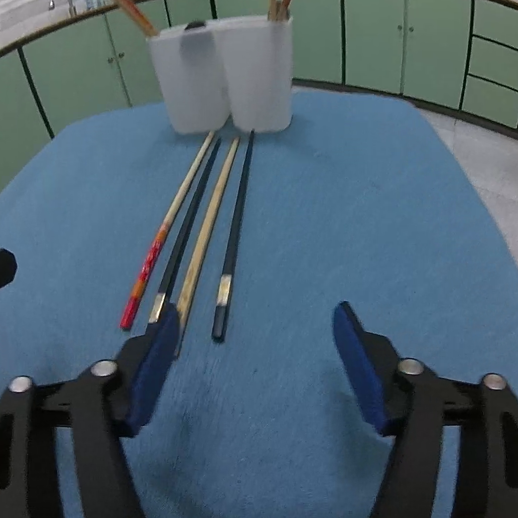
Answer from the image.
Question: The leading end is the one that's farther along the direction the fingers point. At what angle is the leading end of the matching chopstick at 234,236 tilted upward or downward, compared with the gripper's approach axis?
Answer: Up by 29°.

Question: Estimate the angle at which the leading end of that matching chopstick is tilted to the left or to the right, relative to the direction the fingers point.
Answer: Right by 5°.

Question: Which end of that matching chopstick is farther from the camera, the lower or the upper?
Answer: Upper.

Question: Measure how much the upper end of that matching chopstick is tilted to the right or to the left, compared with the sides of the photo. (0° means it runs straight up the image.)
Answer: Right by 10°.

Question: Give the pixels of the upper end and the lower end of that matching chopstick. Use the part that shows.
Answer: 253,130 and 217,341

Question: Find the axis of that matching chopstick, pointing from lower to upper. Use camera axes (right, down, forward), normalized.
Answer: [0.06, -0.76, 0.65]

